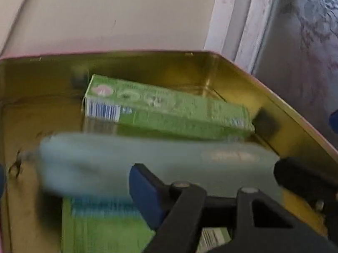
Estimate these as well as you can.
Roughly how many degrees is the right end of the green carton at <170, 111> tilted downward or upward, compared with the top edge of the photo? 11 deg down
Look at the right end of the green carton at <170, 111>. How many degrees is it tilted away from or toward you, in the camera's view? 6 deg away
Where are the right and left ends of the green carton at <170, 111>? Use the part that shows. <254, 128> and <84, 95>
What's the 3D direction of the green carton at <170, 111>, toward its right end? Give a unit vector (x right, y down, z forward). x=0.98, y=0.20, z=0.10
